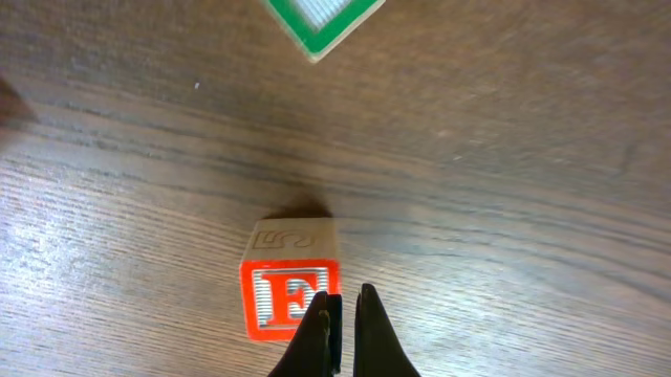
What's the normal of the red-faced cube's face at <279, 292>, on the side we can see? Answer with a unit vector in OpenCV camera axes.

[0.01, 0.16, -0.99]

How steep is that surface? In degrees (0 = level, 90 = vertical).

9 degrees

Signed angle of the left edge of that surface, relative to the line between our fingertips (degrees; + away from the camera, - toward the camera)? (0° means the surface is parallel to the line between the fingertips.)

0

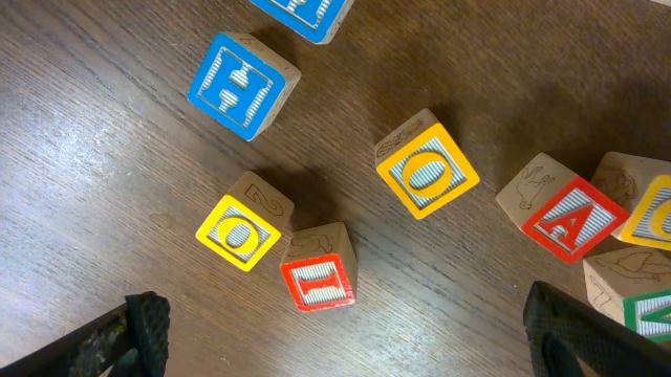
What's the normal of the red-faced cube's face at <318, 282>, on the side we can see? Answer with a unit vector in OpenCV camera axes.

[-0.08, 0.39, -0.92]

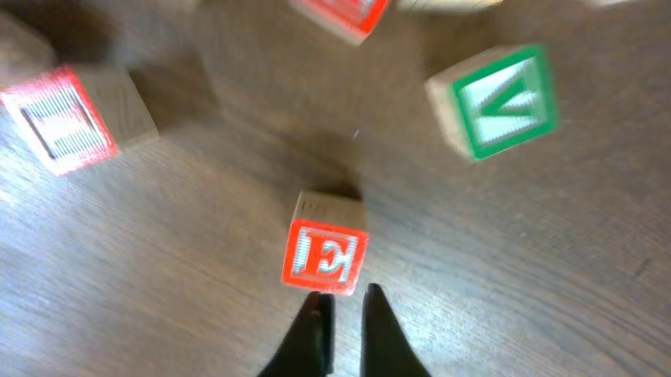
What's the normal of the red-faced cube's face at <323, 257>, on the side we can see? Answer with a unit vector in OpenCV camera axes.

[0.00, 0.33, -0.95]

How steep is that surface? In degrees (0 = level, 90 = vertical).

2 degrees

